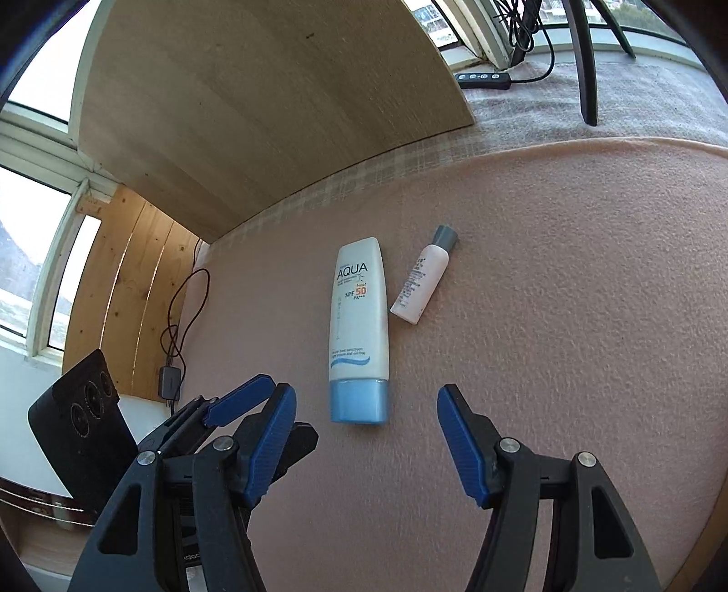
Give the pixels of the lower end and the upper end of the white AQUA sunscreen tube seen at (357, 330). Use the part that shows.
(358, 423) and (357, 237)
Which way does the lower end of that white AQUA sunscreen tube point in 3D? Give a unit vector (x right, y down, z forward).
x=0.01, y=0.91, z=-0.41
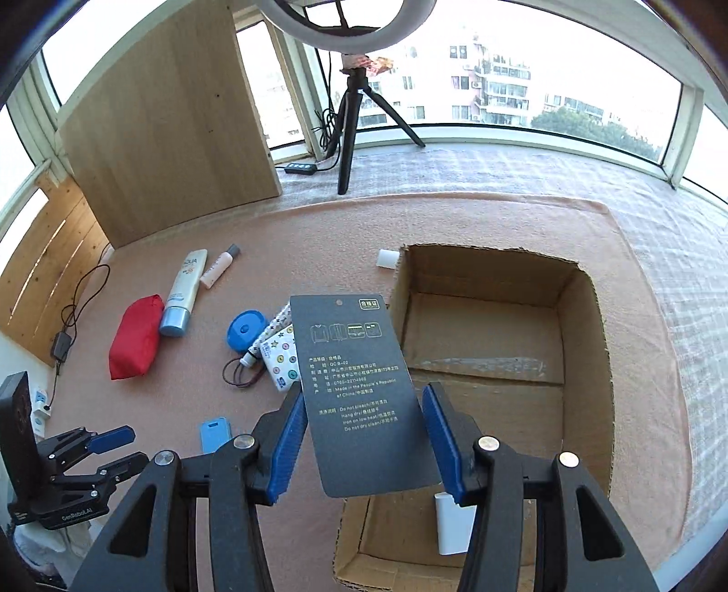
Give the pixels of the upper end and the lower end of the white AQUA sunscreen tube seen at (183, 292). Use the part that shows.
(200, 247) and (170, 337)
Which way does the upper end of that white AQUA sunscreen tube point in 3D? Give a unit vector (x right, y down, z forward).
x=-0.09, y=-0.80, z=0.59
